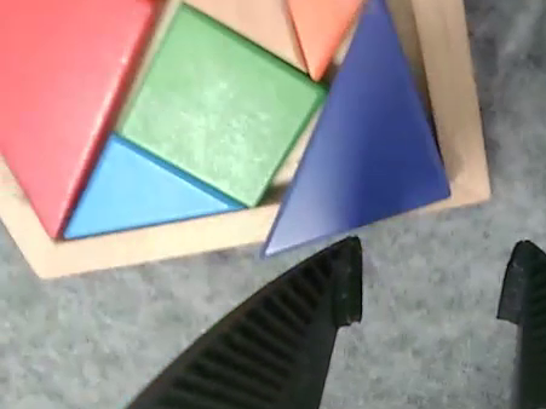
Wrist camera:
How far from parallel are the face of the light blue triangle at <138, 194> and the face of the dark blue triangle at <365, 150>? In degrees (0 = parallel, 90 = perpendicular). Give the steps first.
Normal (right, down, forward): x=-0.20, y=0.49, z=-0.85
Other normal: x=-0.19, y=0.34, z=-0.92
Result: 10 deg

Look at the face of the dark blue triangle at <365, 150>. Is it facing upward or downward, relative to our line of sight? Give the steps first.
Normal (right, down, forward): x=-0.19, y=0.34, z=-0.92
Result: down

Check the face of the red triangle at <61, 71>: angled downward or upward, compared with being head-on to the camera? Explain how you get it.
Normal (right, down, forward): x=-0.22, y=0.47, z=-0.86
Result: down

